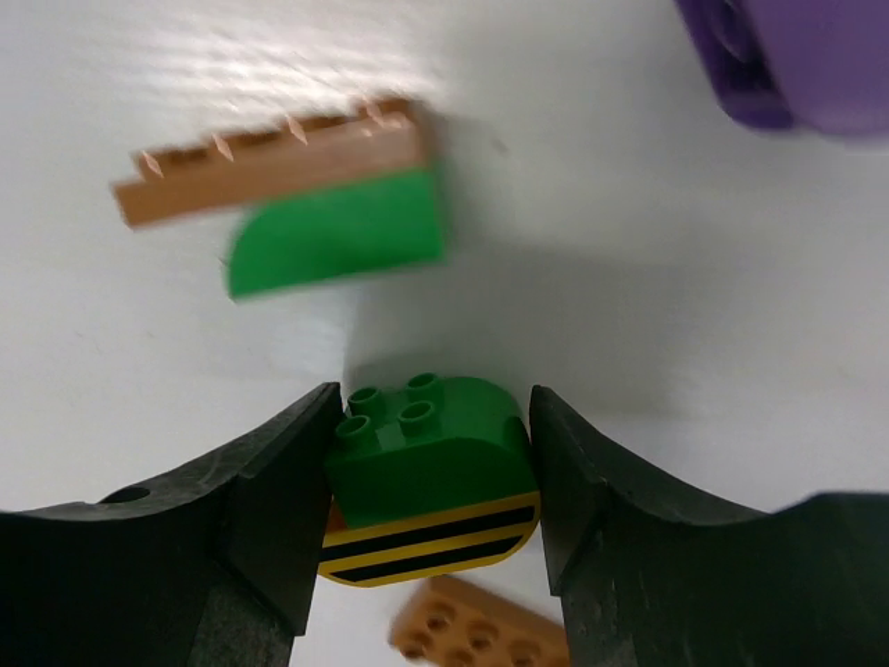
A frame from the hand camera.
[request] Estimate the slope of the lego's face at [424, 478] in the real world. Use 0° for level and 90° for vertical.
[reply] 6 degrees
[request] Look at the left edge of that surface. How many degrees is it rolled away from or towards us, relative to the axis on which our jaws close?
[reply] Towards by 3 degrees
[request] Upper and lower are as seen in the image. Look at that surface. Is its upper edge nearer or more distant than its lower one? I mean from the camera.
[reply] Nearer
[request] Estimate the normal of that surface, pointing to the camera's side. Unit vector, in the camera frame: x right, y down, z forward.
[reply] [0.03, 0.38, -0.93]
